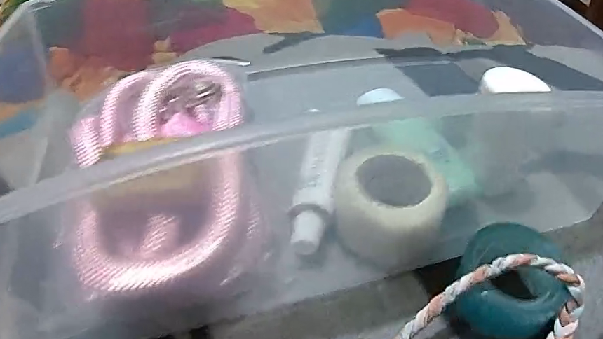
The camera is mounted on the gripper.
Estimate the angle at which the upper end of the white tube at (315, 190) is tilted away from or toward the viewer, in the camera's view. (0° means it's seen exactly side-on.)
Toward the viewer by 46 deg
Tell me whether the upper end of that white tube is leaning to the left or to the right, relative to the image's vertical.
To the right
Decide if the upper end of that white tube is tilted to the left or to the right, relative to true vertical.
To the right
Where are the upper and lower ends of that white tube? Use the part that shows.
(330, 125) and (301, 255)
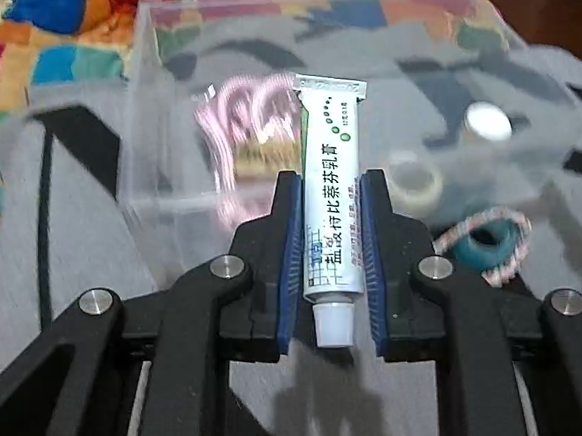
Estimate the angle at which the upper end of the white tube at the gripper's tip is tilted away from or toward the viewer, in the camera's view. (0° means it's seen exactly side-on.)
Away from the viewer by 20 deg
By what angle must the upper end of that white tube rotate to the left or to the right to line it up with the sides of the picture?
Turn it to the right by 2 deg
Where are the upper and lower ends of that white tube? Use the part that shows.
(329, 74) and (336, 347)
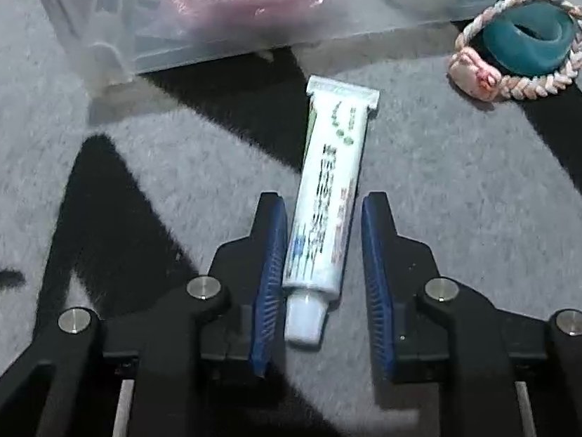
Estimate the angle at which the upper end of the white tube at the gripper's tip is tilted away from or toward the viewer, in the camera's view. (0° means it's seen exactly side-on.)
Away from the viewer by 20 deg
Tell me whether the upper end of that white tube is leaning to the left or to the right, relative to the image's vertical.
To the right
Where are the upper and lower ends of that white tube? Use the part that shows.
(342, 80) and (302, 348)
